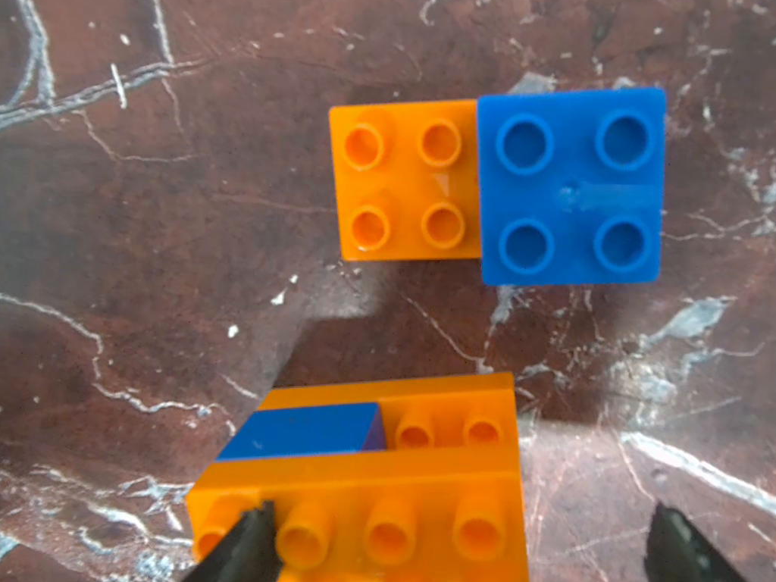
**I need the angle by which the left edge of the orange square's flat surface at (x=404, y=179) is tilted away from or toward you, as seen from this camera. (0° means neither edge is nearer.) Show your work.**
Normal (right, down, forward): (-0.23, 0.29, -0.93)
Result: Away from me by 12°

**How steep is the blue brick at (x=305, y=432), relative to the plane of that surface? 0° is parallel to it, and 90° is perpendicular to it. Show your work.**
Ends: right (x=385, y=424); left (x=217, y=441)
Axis, left to right (right, down, forward): (0.98, -0.09, -0.16)
Other normal: (-0.23, 0.29, -0.93)
Result: 6°

